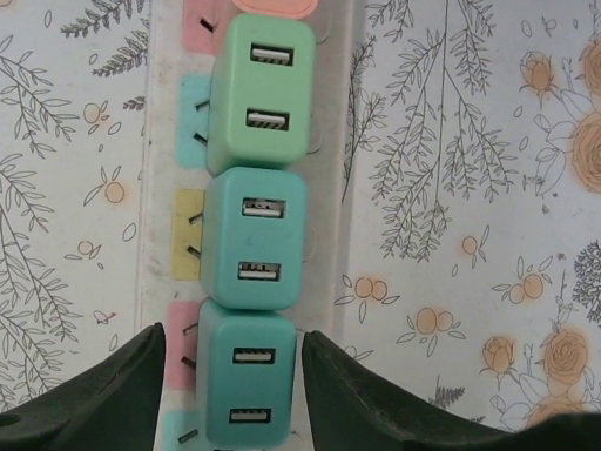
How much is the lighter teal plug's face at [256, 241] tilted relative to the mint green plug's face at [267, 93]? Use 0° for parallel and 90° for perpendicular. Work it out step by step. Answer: Normal (right, down, forward): x=0.28, y=-0.03, z=-0.96
Other normal: x=0.28, y=-0.06, z=-0.96
Result: 2 deg
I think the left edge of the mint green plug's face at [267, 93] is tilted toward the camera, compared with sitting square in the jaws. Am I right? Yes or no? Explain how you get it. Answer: Normal (right, down, forward): x=0.28, y=-0.06, z=-0.96
Line between the fingertips: x=0.99, y=0.01, z=0.13
Result: Yes
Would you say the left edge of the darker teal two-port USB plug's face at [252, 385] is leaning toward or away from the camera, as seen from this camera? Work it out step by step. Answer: Normal (right, down, forward): x=0.29, y=-0.01, z=-0.96
Result: Toward the camera
